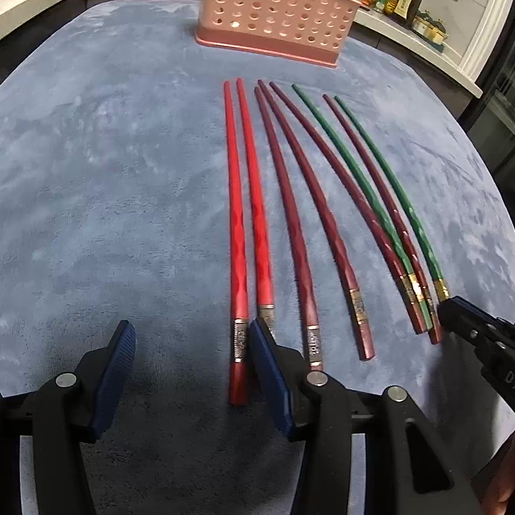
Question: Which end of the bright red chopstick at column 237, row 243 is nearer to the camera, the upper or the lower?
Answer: Lower.

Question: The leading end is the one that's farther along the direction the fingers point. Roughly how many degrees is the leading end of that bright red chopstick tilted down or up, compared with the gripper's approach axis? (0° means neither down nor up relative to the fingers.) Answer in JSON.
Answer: {"direction": "up", "degrees": 48}

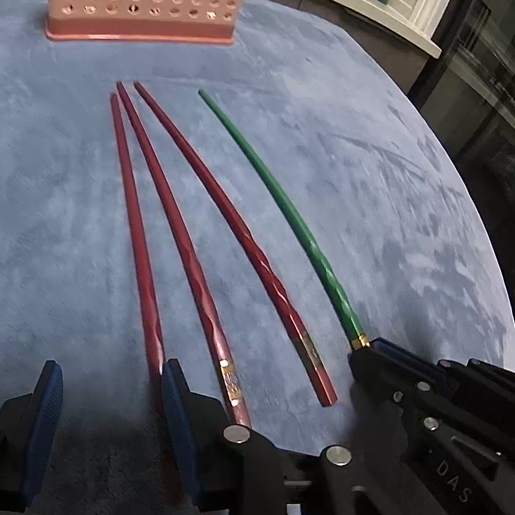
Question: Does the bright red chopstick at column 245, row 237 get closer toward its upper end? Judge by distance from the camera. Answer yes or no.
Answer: No.

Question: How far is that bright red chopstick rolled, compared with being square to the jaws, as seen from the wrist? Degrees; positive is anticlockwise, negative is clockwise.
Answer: 27

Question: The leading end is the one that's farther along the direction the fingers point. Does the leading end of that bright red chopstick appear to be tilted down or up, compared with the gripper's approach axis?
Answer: Up.

